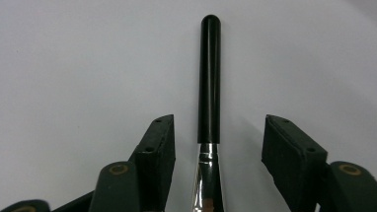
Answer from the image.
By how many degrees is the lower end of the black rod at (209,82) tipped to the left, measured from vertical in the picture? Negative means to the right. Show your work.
Ends: lower (208,143); upper (211,15)
Result: 1
